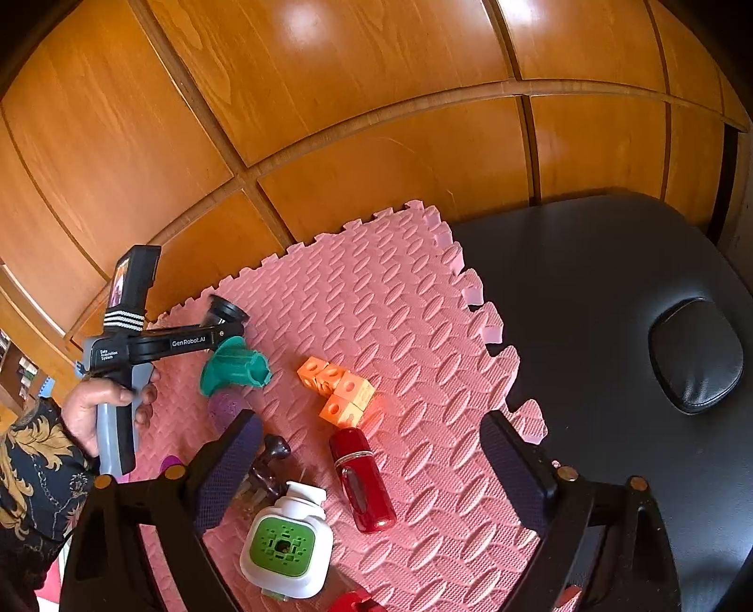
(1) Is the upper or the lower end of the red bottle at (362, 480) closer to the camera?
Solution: the lower end
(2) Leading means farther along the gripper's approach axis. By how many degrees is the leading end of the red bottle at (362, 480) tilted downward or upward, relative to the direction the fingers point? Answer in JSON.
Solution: {"direction": "up", "degrees": 33}
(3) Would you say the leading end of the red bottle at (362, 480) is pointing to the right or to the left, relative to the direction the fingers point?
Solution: left
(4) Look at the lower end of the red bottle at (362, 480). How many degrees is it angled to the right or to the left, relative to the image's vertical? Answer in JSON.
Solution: {"direction": "right", "degrees": 20}
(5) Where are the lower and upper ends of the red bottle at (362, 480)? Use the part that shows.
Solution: (381, 531) and (344, 428)
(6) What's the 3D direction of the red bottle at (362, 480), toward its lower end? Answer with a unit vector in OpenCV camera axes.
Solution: x=0.34, y=0.65, z=-0.68
